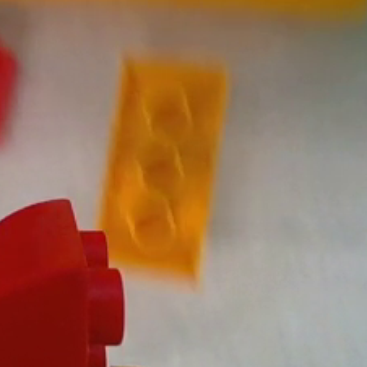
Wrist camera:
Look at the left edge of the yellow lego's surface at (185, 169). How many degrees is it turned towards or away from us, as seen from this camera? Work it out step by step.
Normal (right, down, forward): [-0.02, -0.06, -1.00]
Result: 1 degree away
